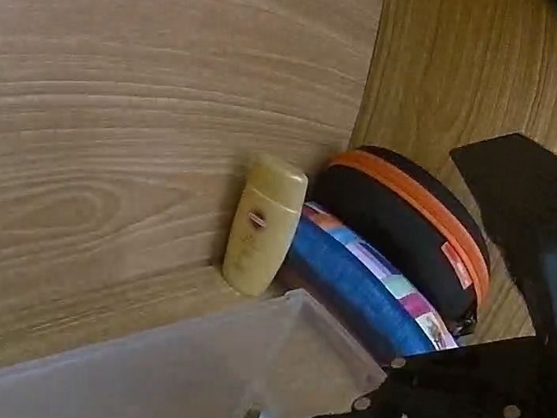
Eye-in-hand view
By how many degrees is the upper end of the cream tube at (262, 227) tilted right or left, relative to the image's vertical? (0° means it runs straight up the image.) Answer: Right by 17 degrees.
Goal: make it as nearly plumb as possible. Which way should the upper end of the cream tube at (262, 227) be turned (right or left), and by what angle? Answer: Turn it right by 1 degree.
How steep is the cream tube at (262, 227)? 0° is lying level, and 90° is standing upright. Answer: 88 degrees.
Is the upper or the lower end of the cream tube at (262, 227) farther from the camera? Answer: Lower.
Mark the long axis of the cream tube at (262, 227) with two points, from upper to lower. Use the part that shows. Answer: (282, 159) and (240, 294)
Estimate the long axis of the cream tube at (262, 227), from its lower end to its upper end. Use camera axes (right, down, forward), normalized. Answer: [0.33, -0.89, -0.31]
